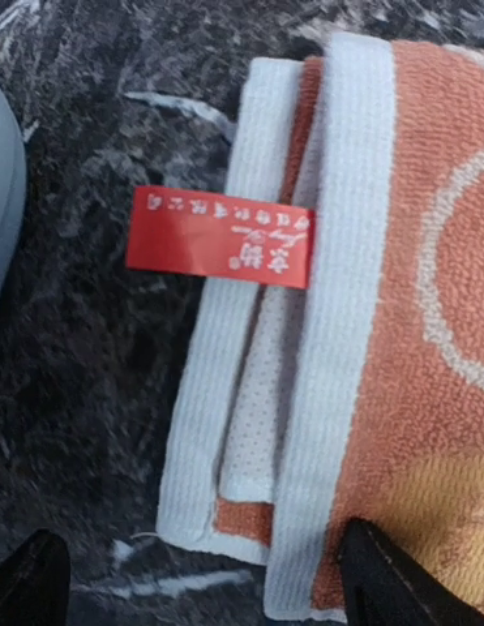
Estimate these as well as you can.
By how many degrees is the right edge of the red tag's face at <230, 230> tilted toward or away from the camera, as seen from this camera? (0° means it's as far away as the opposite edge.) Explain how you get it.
Normal (right, down, forward): (0.11, 0.11, -0.99)
Result: 5° away from the camera

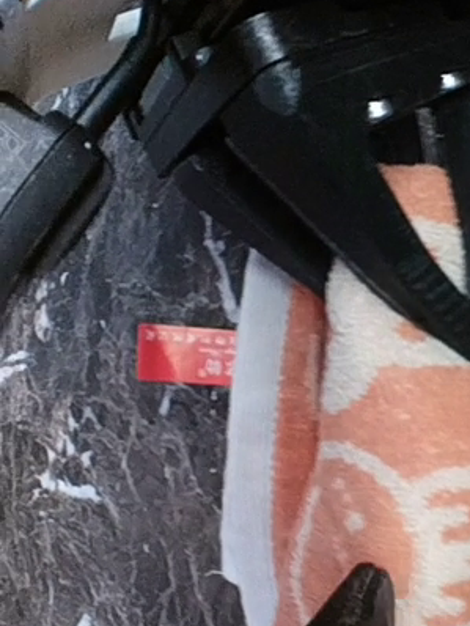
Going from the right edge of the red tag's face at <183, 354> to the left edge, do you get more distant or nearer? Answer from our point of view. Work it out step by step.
Normal (right, down, forward): (-0.52, -0.16, -0.84)
Result: more distant

